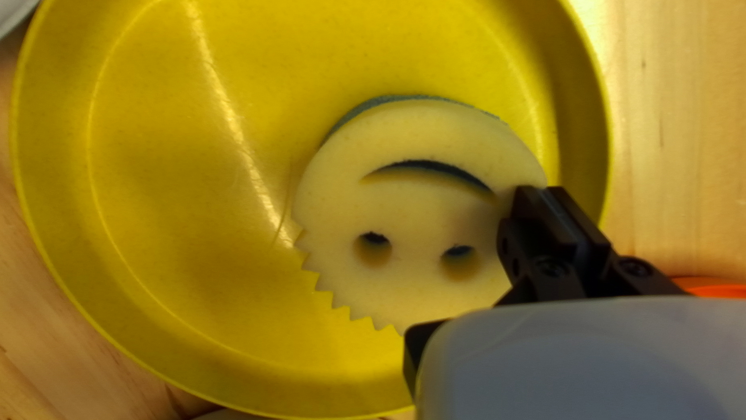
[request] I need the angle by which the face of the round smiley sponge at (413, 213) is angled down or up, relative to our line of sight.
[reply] down by 28°
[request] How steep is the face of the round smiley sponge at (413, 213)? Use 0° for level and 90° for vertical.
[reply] 8°
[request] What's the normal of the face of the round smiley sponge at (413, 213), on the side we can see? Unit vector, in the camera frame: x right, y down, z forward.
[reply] x=-0.06, y=0.46, z=-0.89
